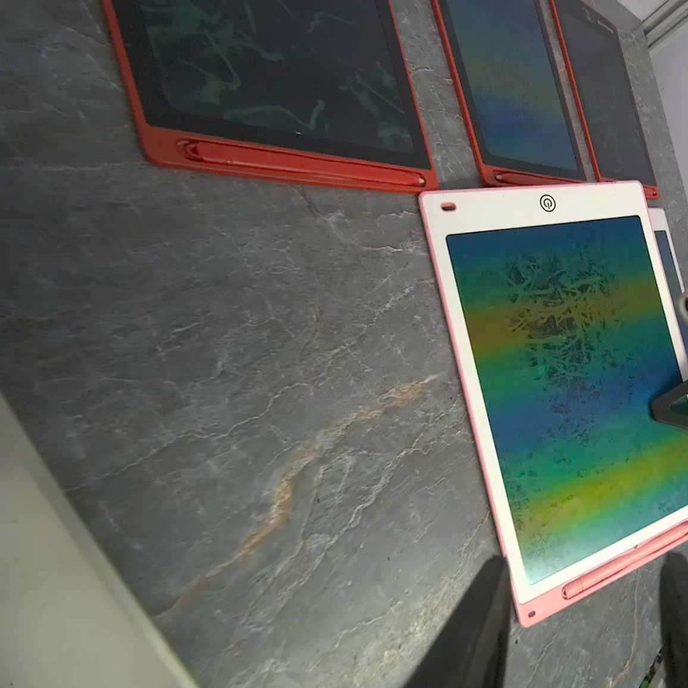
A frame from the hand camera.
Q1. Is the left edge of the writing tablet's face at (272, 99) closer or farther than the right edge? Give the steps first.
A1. Normal (right, down, forward): x=0.32, y=-0.20, z=-0.93
Result: Closer

